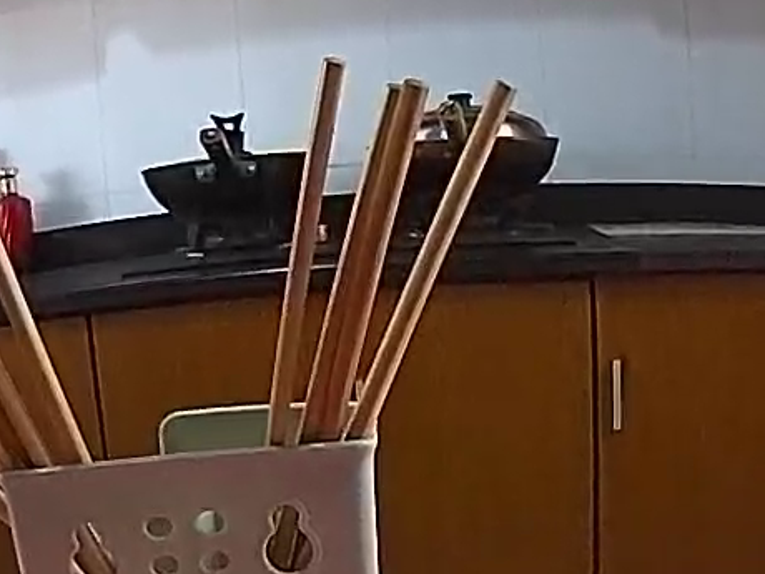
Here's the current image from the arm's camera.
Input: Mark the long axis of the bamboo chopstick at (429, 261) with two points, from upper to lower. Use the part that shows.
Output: (506, 83) and (355, 441)
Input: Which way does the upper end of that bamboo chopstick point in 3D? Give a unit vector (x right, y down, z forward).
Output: [0.36, -0.91, -0.23]
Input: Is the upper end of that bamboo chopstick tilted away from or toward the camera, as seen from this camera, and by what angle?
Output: toward by 11 degrees
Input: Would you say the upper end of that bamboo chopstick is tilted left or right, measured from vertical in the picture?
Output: right
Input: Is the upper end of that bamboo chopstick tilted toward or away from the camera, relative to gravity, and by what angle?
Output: toward by 8 degrees
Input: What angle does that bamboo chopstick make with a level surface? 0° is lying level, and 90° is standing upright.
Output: 64 degrees
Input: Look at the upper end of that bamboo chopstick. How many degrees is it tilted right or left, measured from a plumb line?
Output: right by 25 degrees
